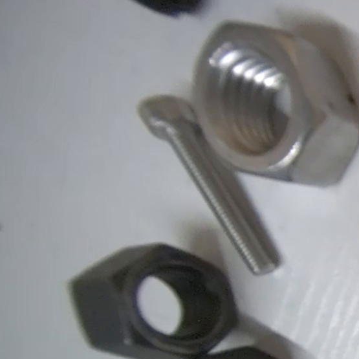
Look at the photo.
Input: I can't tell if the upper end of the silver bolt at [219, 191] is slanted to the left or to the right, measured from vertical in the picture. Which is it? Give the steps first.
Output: Ends: upper [157, 95]; lower [271, 271]
Result: to the left
